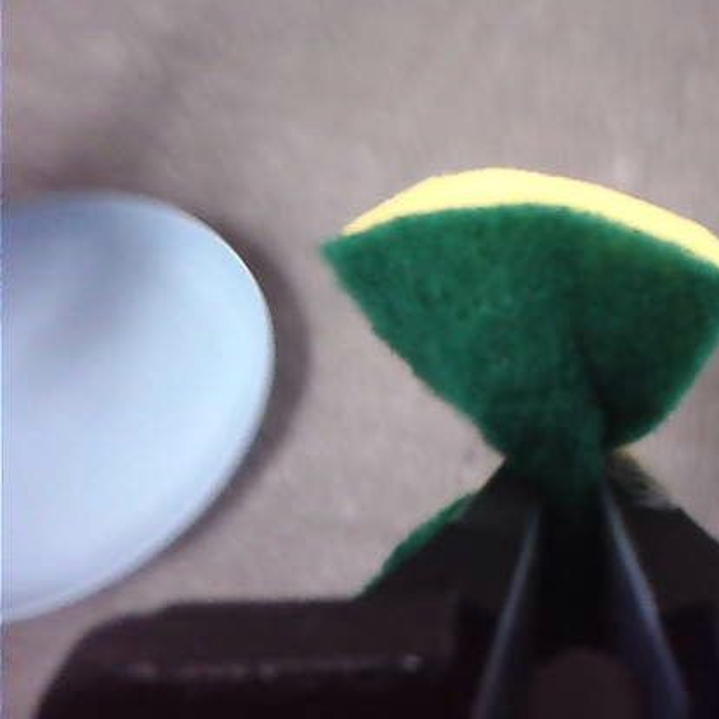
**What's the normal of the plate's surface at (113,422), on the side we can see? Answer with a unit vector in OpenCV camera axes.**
x=-0.19, y=-0.42, z=-0.89

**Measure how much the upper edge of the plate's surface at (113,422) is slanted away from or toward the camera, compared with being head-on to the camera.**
away by 24 degrees

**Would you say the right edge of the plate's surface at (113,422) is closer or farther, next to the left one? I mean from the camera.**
closer

